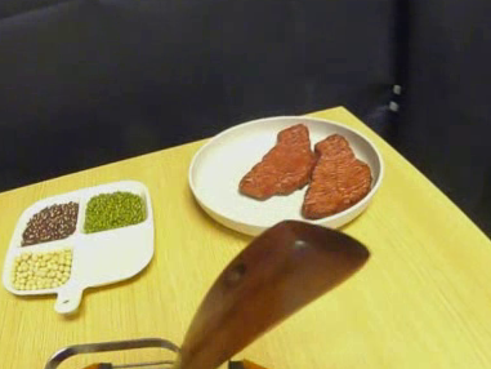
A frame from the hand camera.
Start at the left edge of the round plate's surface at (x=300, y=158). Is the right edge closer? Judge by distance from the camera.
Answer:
yep
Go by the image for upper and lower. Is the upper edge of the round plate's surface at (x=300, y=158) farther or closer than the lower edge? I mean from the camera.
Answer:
farther
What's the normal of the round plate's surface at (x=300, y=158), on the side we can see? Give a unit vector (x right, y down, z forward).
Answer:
x=-0.20, y=-0.73, z=-0.66
